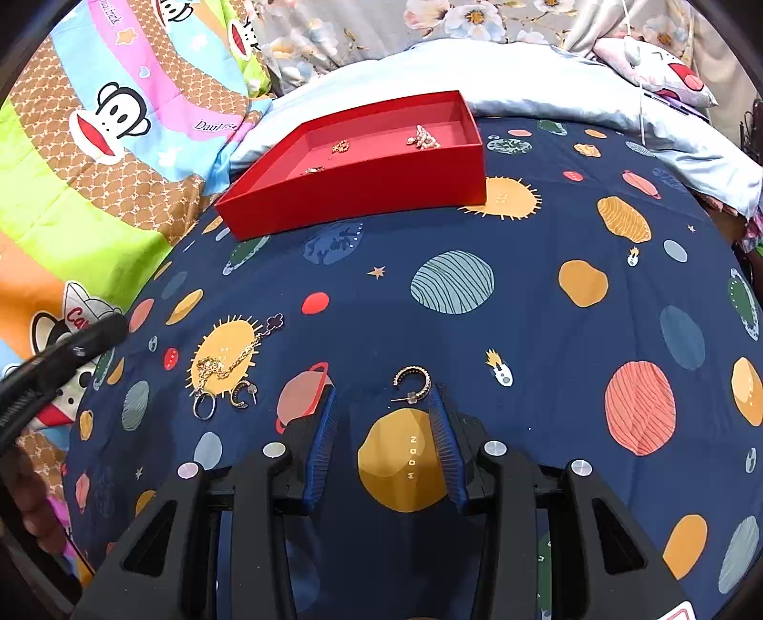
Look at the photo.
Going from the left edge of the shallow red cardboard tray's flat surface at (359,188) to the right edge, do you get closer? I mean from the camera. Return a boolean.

True

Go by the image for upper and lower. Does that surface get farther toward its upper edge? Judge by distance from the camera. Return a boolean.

False

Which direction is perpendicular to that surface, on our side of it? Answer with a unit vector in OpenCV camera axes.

(-0.14, 0.81, -0.57)

